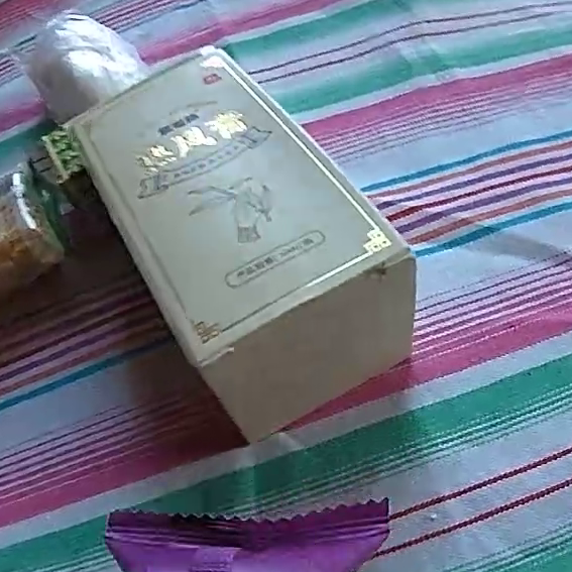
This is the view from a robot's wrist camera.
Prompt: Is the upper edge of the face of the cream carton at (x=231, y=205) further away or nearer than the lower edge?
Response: further away

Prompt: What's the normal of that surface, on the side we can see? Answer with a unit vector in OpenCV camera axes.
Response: x=-0.19, y=-0.53, z=-0.82

